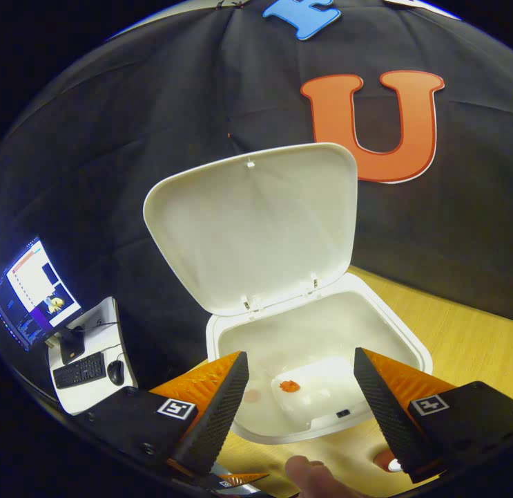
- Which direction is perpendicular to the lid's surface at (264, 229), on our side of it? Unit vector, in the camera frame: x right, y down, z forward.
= [0.21, 0.52, -0.83]
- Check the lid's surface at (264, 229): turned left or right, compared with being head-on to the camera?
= Right.
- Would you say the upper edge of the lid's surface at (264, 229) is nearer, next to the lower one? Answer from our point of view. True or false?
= True.
